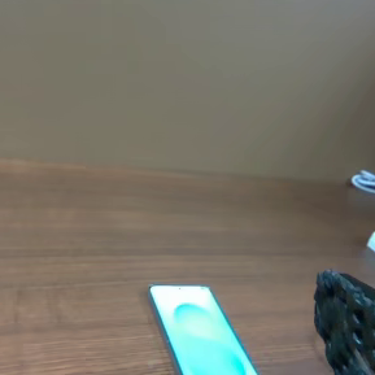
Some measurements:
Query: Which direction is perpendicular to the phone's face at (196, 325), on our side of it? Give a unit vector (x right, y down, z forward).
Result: (0.27, -0.87, -0.41)
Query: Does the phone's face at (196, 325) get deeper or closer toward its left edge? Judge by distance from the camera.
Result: closer
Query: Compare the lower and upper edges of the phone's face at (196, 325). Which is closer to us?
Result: the lower edge
